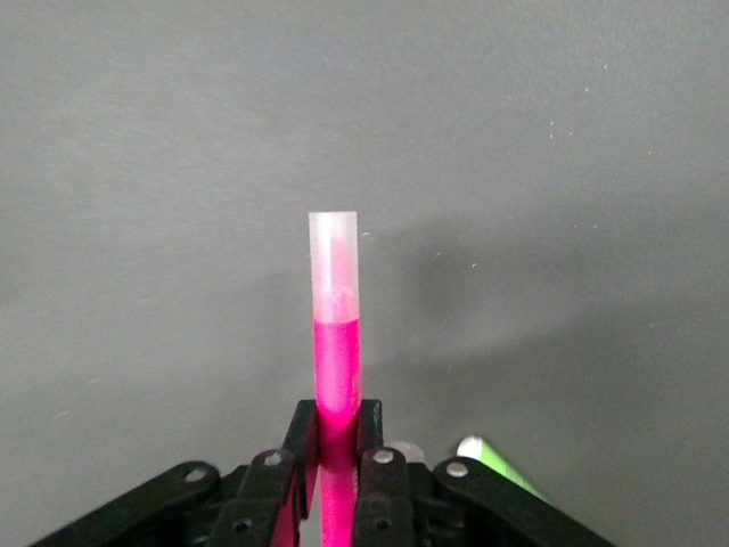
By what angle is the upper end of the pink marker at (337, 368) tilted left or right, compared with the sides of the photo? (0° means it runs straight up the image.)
1 deg left
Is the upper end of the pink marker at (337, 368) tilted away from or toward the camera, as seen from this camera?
Toward
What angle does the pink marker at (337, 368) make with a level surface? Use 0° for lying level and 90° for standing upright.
2 deg
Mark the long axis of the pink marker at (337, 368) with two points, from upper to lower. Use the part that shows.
(334, 212) and (340, 546)
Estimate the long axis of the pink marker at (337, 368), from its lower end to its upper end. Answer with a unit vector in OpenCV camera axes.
(-0.01, -0.99, -0.15)
